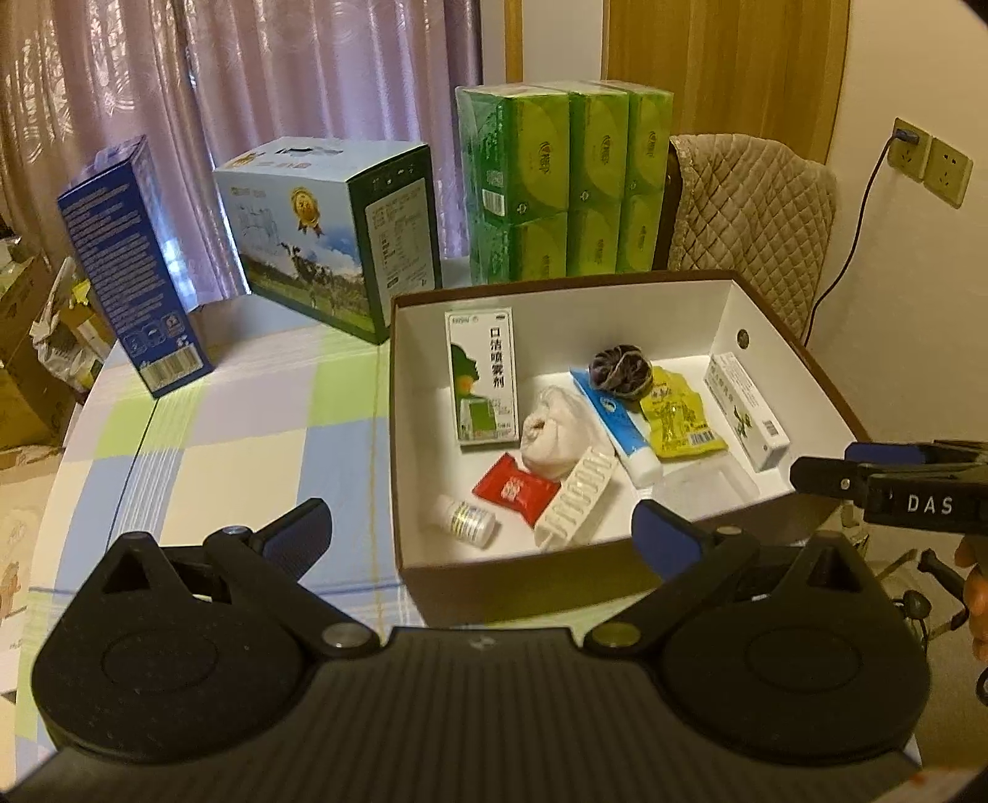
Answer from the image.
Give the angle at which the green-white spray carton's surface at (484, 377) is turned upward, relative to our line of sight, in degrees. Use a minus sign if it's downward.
-10
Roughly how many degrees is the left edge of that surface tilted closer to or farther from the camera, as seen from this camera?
closer by 2°
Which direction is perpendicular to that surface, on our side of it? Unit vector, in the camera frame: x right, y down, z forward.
(0.06, 0.22, -0.97)
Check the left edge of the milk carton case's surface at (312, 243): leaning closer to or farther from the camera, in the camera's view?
farther
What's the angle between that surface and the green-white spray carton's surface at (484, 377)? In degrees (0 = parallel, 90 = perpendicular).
47°
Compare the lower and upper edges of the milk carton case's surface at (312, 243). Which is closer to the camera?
upper
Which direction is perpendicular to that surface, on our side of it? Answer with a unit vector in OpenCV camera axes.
(-0.51, 0.63, -0.59)
